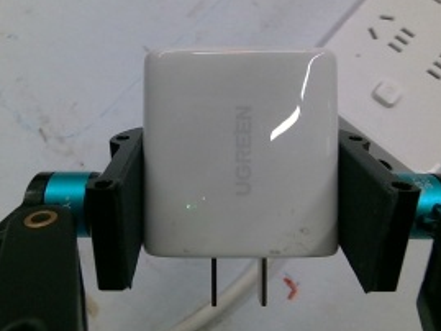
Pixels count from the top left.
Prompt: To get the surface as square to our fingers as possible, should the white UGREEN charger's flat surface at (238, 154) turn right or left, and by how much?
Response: Turn it 1 deg right.

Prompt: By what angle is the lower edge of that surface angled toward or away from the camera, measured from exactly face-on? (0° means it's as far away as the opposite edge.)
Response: 0 deg.

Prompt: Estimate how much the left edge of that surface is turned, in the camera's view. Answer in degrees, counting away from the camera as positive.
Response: -5

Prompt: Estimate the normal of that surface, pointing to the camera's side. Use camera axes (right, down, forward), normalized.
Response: [0.04, 0.04, -1.00]

